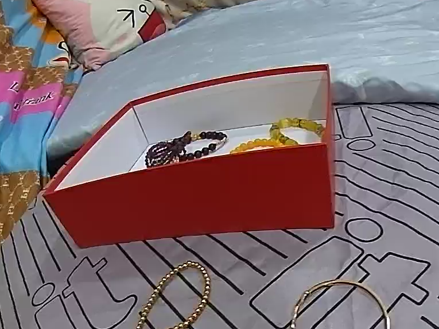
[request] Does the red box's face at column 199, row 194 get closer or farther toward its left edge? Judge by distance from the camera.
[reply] farther
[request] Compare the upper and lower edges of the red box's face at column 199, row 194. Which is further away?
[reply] the lower edge
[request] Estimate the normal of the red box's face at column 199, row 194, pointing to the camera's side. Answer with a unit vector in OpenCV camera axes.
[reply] x=-0.22, y=0.56, z=-0.80
